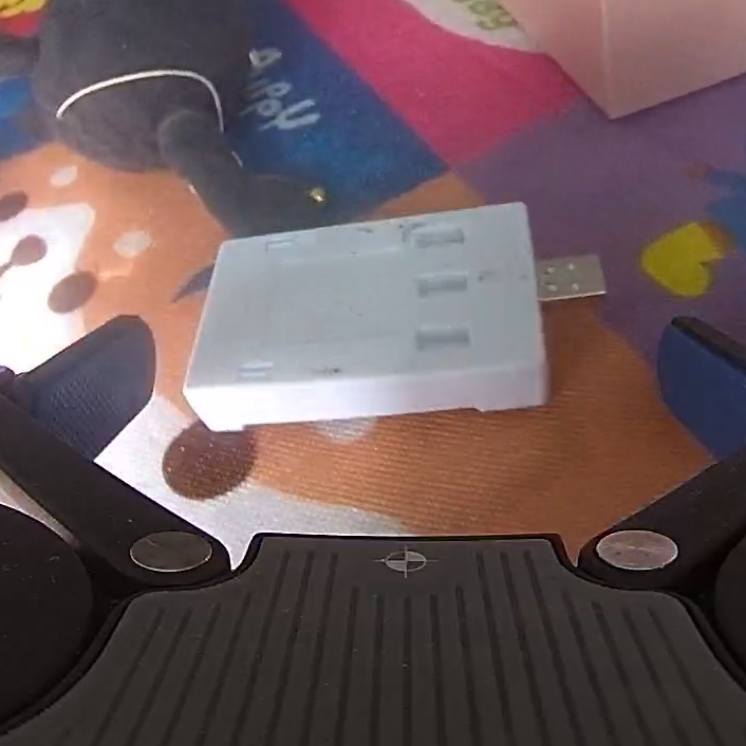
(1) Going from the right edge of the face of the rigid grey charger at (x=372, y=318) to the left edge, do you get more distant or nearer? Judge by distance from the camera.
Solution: more distant
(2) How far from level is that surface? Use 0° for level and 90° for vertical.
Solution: 2 degrees
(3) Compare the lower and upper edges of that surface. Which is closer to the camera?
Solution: the lower edge
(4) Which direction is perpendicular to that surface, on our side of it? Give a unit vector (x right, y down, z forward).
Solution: (-0.23, -0.59, -0.78)
